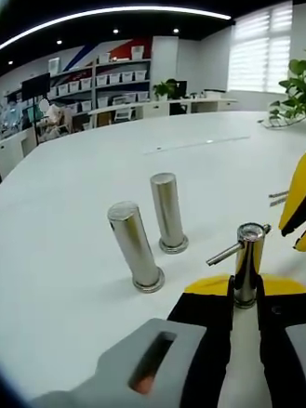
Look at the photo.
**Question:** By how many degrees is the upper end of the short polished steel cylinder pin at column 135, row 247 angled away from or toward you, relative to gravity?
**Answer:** Away from me by 1°.

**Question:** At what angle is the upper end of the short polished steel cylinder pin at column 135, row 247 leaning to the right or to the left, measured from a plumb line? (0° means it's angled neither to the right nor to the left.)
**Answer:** To the left by 1°.

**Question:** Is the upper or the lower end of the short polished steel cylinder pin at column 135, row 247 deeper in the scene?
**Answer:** The lower end.

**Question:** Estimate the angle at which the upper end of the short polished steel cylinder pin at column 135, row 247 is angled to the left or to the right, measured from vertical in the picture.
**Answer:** To the left by 21°.

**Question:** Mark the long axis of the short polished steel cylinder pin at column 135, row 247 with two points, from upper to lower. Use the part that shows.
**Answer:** column 120, row 202 and column 154, row 291

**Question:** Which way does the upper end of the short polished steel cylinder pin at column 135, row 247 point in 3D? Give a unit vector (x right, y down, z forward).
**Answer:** x=-0.17, y=-0.85, z=-0.50

